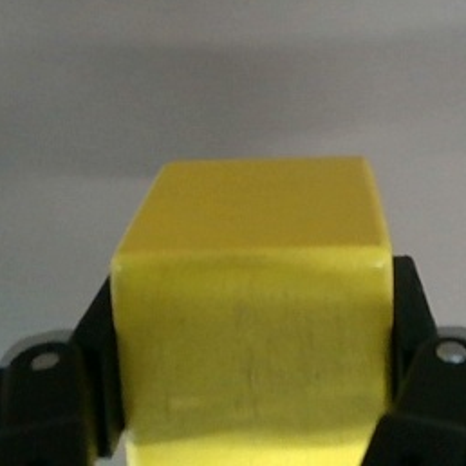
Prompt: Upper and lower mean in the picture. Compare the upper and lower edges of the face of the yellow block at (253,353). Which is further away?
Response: The lower edge

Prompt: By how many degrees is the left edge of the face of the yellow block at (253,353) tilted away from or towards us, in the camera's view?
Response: 4 degrees away from us

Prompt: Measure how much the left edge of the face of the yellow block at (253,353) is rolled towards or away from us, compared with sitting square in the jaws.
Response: 0 degrees

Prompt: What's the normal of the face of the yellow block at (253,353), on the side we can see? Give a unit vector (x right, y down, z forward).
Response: (-0.10, 0.38, -0.92)

